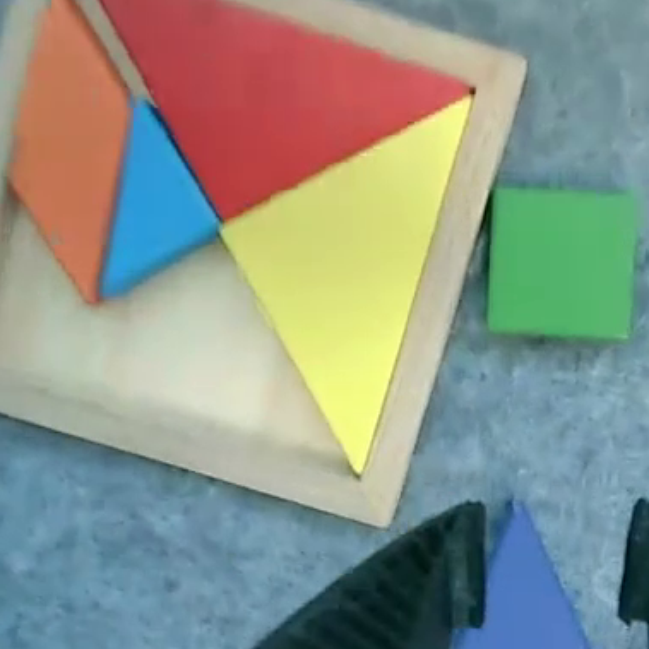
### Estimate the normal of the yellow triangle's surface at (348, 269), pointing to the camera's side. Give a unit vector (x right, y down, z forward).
x=-0.21, y=0.02, z=-0.98

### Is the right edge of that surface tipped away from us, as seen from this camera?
No

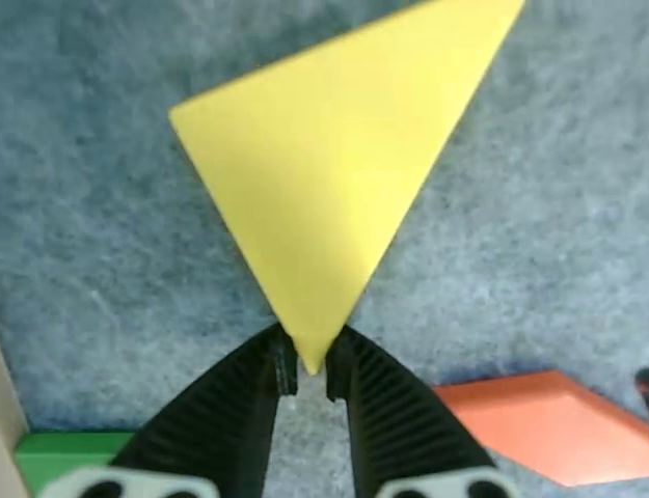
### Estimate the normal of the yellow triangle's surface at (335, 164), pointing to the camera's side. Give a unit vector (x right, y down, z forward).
x=-0.05, y=0.43, z=-0.90

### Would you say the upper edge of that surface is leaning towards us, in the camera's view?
Yes

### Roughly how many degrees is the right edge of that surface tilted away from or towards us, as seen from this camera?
2 deg towards us

